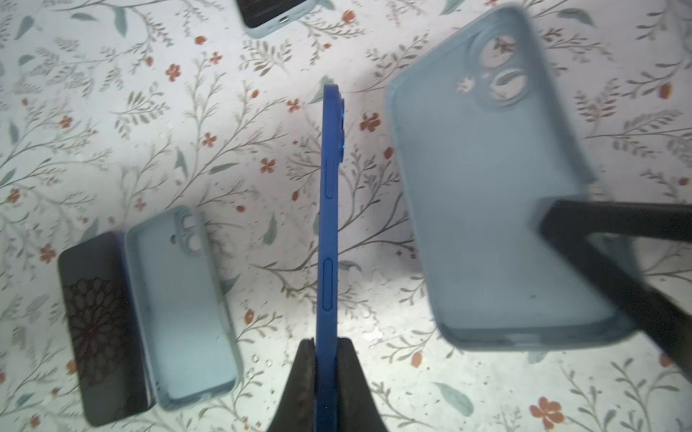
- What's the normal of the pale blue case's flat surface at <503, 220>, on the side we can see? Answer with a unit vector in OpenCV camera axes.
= [-0.21, -0.02, -0.98]
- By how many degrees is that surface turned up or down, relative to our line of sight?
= 1 degree up
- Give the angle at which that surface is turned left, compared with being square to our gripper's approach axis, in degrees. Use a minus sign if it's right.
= 20
